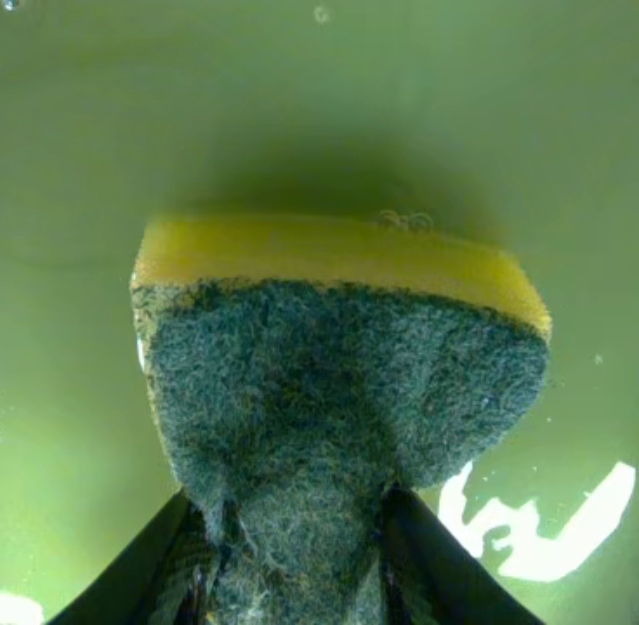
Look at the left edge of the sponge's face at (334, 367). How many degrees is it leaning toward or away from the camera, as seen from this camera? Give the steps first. Normal (right, down, forward): (0.06, 0.41, -0.91)
Result: Toward by 5°.
